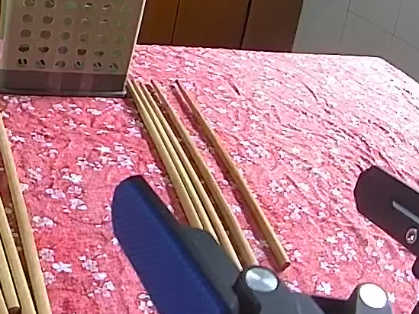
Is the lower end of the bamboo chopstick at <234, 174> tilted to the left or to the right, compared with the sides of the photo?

Right

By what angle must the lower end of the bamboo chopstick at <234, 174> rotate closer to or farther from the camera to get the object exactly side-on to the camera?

Turn it 46 deg farther from the camera

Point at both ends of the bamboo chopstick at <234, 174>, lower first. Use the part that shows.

<286, 268> and <175, 82>

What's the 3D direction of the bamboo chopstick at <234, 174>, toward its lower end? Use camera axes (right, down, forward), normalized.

[0.37, 0.57, -0.73]

